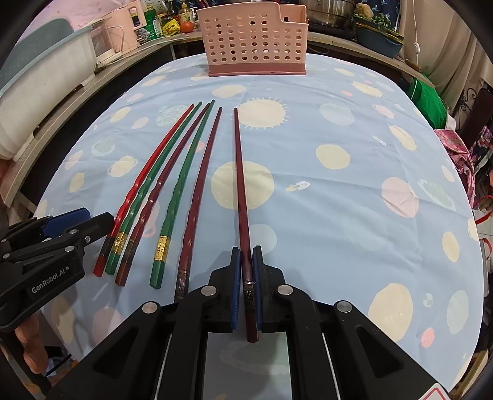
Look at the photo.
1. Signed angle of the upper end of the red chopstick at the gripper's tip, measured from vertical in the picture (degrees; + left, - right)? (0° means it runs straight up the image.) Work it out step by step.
Ends: upper (235, 107); lower (253, 342)
Result: 4
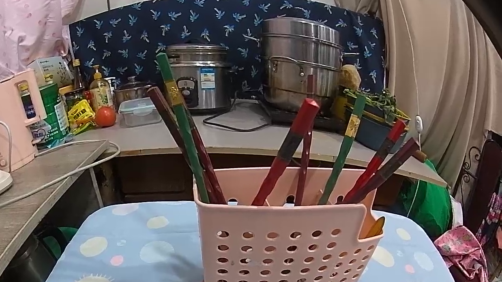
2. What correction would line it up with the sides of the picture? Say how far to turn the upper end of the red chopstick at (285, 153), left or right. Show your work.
Ends: upper (314, 100); lower (255, 206)
Result: turn it left by 29 deg
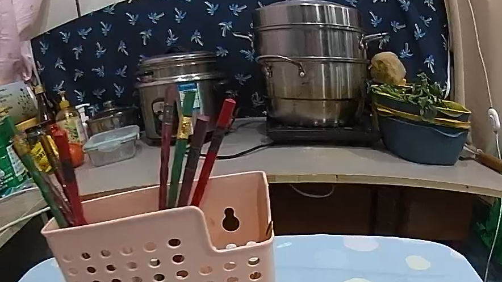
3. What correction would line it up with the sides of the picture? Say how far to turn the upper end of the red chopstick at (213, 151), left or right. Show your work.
Ends: upper (232, 98); lower (194, 205)
Result: turn it left by 20 deg
